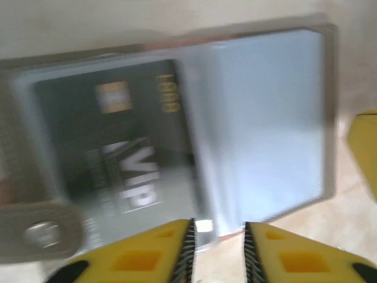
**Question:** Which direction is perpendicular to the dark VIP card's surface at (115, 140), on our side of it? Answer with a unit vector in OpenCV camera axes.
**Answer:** (0.27, 0.17, -0.95)

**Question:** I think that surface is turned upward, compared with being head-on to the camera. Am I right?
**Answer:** no

